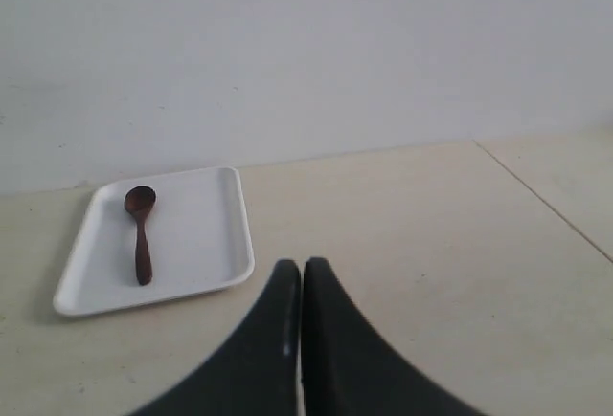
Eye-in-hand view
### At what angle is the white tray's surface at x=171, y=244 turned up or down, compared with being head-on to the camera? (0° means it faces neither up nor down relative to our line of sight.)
Up by 55°.

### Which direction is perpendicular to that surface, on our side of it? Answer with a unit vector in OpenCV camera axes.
[-0.05, -0.84, -0.54]

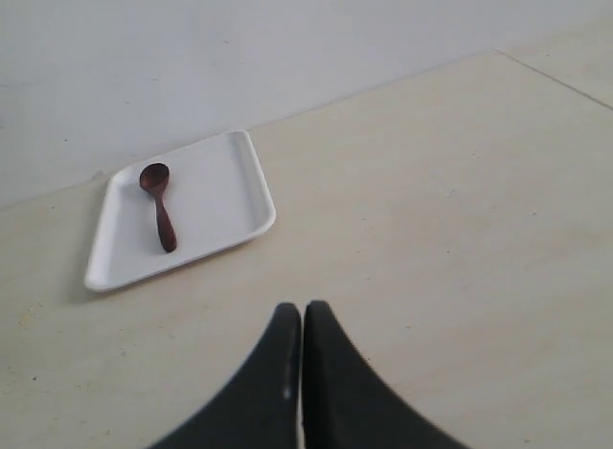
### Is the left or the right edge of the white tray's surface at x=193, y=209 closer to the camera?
Right.

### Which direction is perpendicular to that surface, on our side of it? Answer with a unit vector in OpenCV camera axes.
[-0.24, -0.77, -0.59]

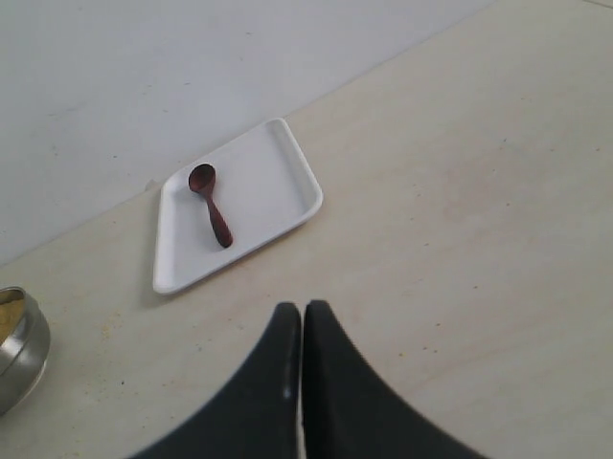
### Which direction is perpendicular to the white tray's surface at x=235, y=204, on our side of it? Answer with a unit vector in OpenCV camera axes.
[-0.43, -0.69, -0.59]

